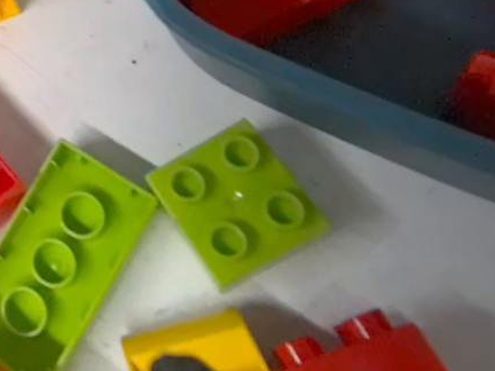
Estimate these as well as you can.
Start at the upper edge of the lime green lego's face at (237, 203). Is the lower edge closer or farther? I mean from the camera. Closer.
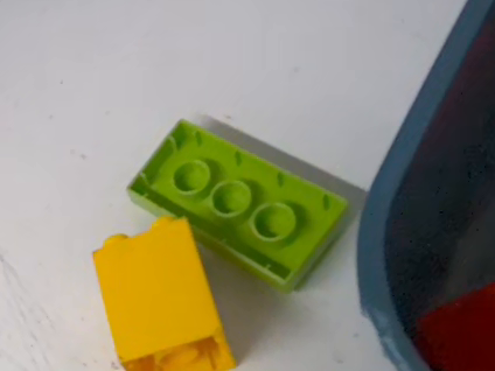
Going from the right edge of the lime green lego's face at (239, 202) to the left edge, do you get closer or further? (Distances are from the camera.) Further.
